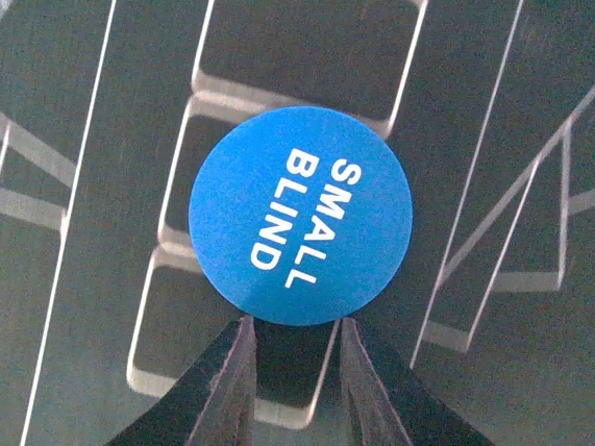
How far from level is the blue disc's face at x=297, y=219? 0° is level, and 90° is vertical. 1°
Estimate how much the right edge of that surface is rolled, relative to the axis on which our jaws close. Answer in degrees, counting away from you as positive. 1
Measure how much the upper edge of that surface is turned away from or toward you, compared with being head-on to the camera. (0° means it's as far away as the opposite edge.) Toward by 9°
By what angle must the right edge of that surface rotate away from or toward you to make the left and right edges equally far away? Turn it toward me by 1°
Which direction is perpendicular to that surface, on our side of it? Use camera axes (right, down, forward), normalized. x=0.01, y=0.17, z=-0.99
